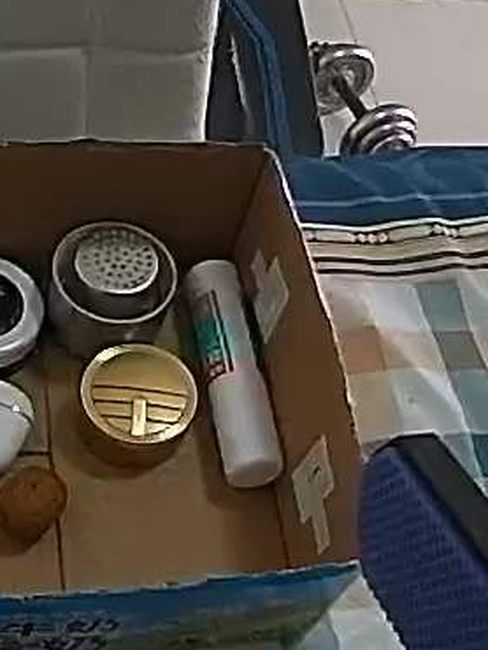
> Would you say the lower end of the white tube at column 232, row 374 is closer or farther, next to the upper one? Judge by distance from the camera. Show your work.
Ends: lower column 259, row 488; upper column 203, row 260
Axis, upper to lower (right, down, forward): [0.23, 0.83, -0.51]
Result: Closer
